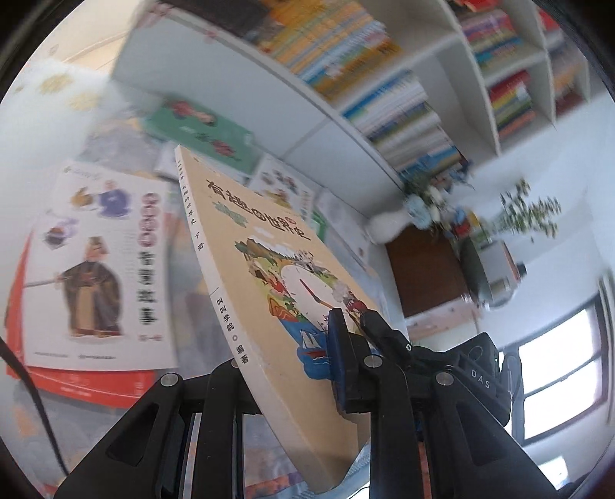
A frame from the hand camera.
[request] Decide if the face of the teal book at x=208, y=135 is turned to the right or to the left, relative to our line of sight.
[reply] Right.
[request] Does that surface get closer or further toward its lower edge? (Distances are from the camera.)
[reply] Closer.
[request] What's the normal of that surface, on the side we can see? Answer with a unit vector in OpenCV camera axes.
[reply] (0.70, -0.42, -0.58)
